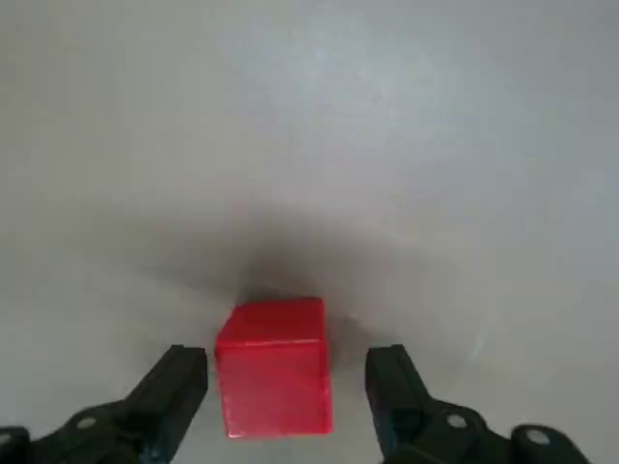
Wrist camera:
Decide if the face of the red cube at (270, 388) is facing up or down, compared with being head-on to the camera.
down
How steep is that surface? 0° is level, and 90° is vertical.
1°
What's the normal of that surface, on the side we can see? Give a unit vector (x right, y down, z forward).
x=-0.02, y=0.18, z=-0.98
